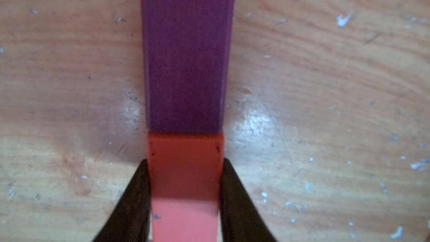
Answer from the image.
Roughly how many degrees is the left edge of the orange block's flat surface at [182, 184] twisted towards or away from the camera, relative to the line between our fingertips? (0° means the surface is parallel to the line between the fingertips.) 0 degrees.
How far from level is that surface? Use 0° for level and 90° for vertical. 2 degrees.
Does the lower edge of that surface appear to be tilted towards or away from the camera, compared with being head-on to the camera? Away.
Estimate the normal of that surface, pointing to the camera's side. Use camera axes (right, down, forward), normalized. (0.13, 0.55, -0.82)
